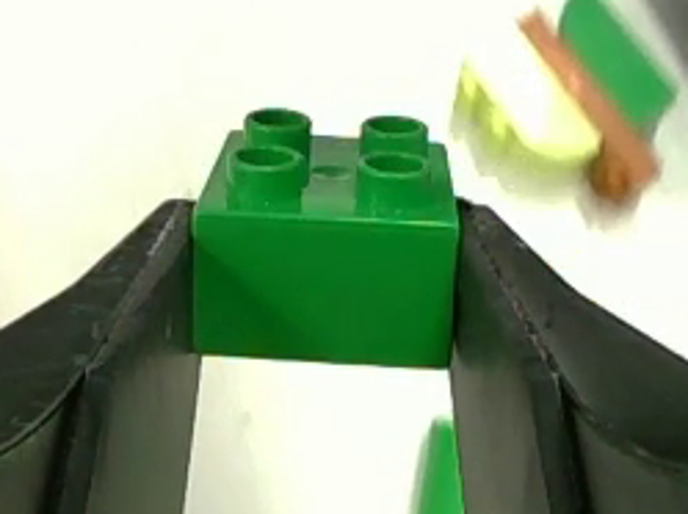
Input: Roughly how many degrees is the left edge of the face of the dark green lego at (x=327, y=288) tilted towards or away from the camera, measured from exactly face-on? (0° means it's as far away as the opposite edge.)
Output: 4 deg away.
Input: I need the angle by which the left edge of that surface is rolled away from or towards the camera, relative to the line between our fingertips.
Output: 3 deg away.
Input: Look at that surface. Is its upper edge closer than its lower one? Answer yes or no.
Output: Yes.
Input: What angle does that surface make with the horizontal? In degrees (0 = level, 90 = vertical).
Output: 38 deg.
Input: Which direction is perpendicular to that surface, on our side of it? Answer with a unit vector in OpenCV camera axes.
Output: x=-0.05, y=0.43, z=-0.90
